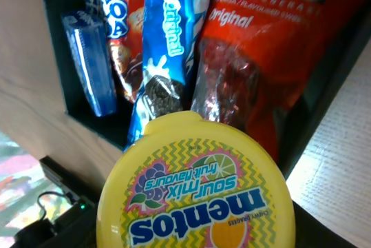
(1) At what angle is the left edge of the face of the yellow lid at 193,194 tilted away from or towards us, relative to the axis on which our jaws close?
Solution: 0°
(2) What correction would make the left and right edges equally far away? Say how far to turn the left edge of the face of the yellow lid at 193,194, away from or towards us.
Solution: 0°
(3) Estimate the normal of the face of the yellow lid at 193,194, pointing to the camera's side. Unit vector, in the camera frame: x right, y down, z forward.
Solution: (-0.03, -0.34, -0.94)
